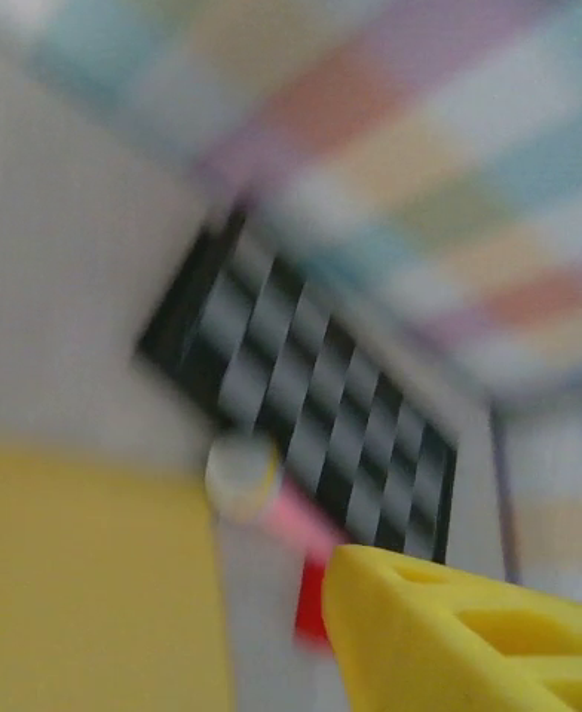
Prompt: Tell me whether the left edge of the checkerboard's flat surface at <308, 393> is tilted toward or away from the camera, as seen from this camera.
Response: toward

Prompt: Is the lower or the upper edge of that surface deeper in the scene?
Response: upper

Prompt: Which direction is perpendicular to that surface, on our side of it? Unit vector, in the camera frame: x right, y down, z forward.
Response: [0.77, -0.27, -0.57]

